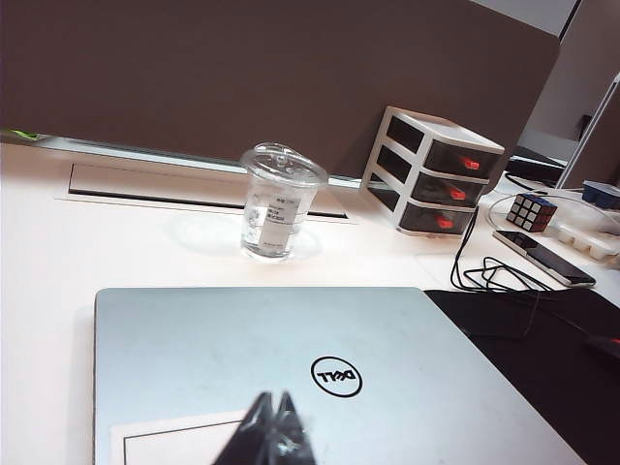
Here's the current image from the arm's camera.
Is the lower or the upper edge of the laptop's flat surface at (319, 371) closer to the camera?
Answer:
The lower edge.
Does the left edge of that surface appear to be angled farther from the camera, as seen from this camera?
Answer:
No.
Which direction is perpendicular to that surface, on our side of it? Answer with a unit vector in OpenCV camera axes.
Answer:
(0.27, -0.87, -0.42)
